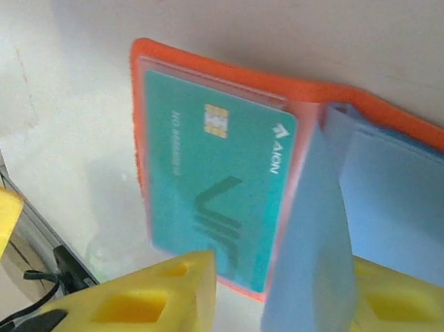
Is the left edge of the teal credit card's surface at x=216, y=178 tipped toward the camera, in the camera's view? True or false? False.
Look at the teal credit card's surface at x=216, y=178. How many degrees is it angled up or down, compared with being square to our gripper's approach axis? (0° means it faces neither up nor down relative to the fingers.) 2° down.
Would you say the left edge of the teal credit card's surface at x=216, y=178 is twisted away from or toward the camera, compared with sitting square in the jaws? Away from the camera.
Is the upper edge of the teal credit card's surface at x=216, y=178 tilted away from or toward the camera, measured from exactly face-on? Toward the camera.
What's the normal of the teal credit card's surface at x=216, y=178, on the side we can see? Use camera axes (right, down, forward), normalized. x=-0.50, y=0.51, z=-0.70
